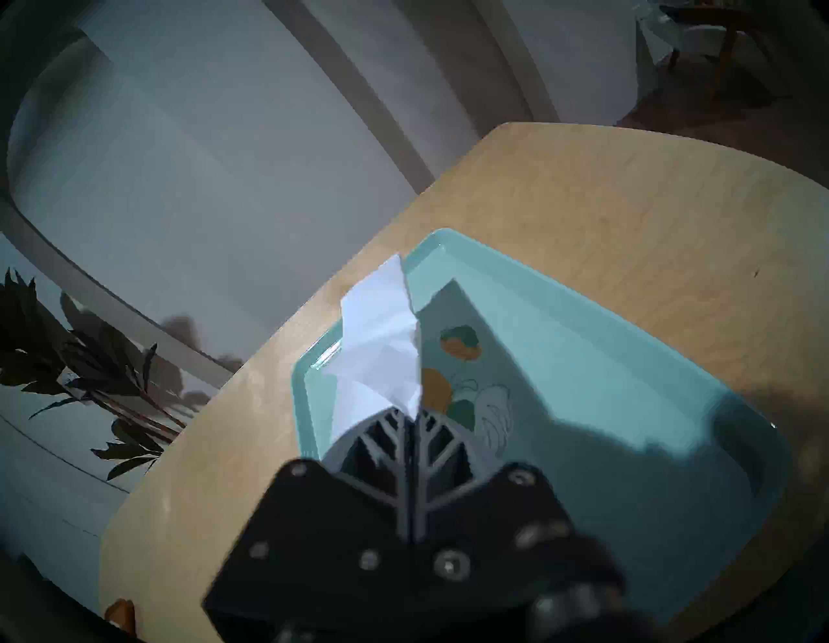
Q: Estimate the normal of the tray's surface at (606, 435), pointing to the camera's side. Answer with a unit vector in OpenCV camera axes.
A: x=-0.55, y=-0.55, z=-0.63
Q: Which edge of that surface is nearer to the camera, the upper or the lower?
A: lower
